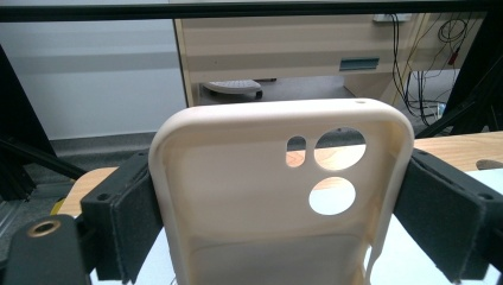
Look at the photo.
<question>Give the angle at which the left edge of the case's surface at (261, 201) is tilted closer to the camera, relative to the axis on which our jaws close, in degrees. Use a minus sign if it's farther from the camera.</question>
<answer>5</answer>
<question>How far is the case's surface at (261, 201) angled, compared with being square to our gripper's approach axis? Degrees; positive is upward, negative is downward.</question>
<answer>-6</answer>
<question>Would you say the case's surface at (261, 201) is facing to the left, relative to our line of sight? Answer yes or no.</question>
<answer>No</answer>
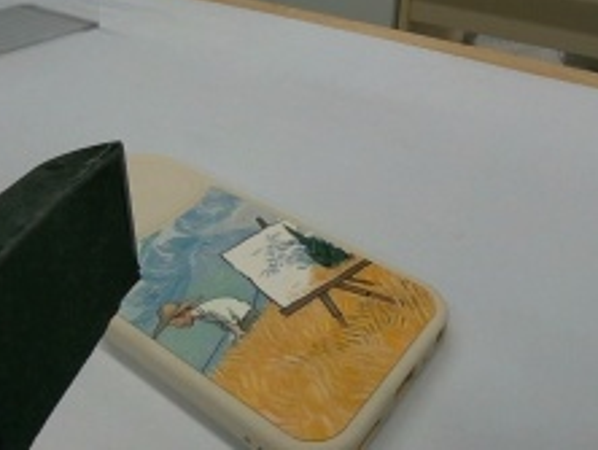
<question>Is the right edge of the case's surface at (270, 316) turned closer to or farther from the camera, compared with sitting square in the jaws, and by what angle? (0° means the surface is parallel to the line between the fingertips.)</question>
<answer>Farther from the camera by 3°</answer>
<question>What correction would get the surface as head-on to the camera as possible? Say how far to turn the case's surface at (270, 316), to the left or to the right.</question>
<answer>Turn it to the right by 2°</answer>
